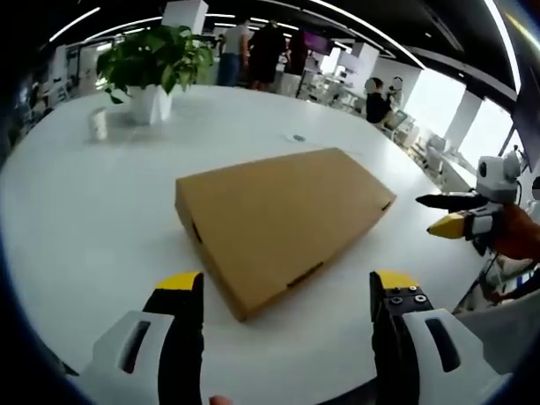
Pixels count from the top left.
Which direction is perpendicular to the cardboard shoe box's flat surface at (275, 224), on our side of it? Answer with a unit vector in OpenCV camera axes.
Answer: [0.20, -0.68, -0.70]
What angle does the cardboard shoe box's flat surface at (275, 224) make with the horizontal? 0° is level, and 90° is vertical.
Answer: 1°.
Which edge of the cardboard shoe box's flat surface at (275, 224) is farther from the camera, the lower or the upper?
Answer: The upper edge.
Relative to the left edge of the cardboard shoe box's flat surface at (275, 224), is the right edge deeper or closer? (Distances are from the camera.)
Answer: Deeper.
